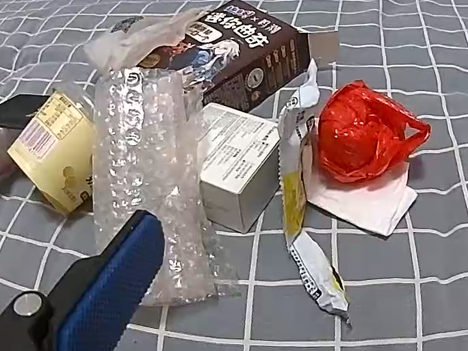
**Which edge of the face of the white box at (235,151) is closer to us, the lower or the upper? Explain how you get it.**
Normal (right, down, forward): x=-0.13, y=-0.68, z=-0.72
Result: the lower edge

